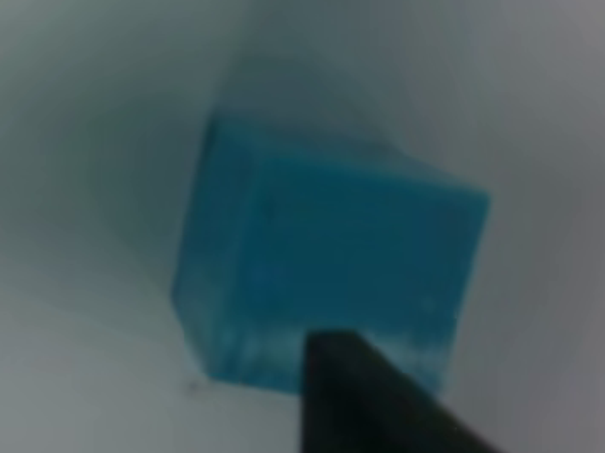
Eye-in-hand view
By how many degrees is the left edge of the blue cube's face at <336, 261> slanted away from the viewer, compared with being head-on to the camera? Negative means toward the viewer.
-20
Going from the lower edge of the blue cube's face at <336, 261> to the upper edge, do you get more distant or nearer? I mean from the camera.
Nearer.
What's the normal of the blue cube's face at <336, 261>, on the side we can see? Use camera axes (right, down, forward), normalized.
(0.31, 0.23, -0.92)
